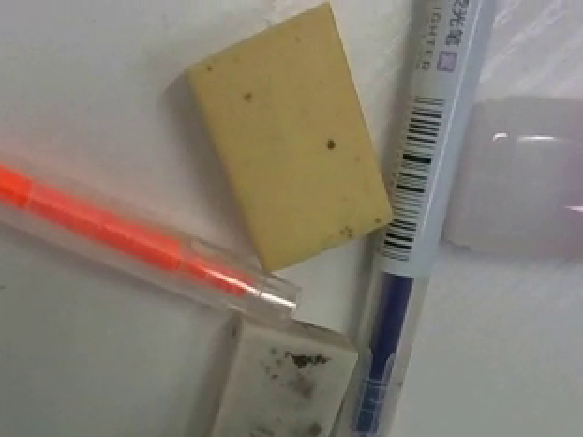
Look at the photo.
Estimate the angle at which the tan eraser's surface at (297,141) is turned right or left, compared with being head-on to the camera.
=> Right by 6°.
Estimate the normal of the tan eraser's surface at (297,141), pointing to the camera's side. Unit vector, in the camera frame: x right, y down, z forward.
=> [0.10, 0.20, -0.97]
